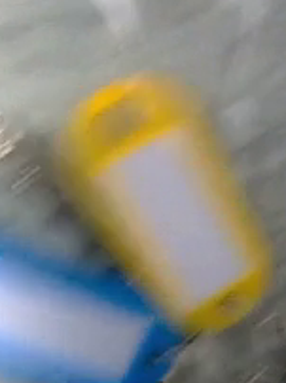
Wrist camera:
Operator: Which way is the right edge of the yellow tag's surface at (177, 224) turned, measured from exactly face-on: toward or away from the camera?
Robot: away
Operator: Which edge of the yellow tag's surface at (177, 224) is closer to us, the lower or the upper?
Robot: upper
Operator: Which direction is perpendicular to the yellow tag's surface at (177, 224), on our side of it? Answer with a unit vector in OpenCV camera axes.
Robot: (0.27, 0.22, -0.94)
